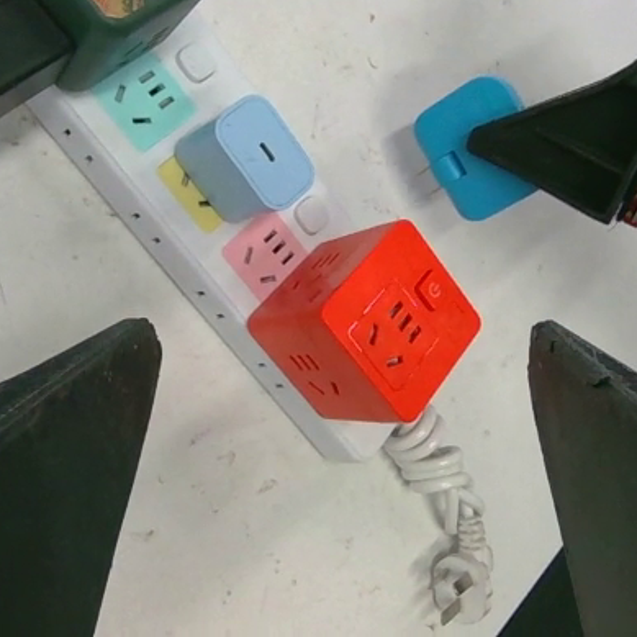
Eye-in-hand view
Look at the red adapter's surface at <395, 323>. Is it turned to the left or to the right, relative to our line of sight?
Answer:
Right.
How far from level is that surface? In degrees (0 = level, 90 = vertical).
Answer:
3°.
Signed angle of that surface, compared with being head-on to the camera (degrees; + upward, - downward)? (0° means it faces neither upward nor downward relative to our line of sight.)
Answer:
5
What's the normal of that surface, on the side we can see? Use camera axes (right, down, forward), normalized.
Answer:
(0.52, -0.07, -0.85)
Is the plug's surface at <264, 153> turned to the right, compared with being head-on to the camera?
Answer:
Yes.
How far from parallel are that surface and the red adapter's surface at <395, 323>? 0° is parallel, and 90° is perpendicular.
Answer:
4°.
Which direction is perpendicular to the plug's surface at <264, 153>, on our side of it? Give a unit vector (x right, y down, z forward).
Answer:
(0.52, 0.00, -0.86)
